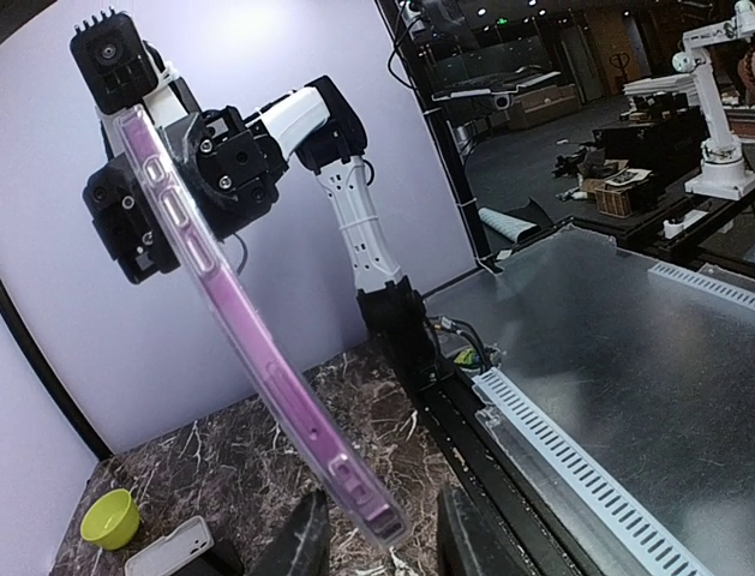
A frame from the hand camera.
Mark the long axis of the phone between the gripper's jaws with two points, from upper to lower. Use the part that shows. (x=126, y=110) and (x=399, y=542)
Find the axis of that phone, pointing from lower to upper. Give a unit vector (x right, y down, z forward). x=-0.58, y=-0.81, z=0.13
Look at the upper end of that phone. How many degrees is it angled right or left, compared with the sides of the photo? Left by 32 degrees
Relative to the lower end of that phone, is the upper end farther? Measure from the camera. Yes
